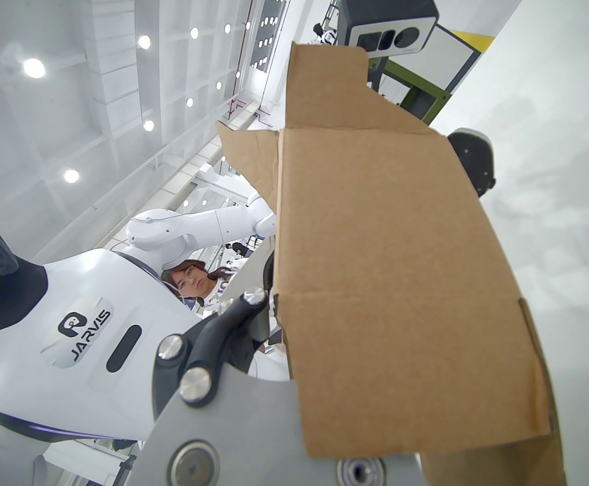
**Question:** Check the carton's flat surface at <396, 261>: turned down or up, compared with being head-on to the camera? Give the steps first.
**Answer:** Normal (right, down, forward): [0.02, -0.46, -0.89]
Result: Up.

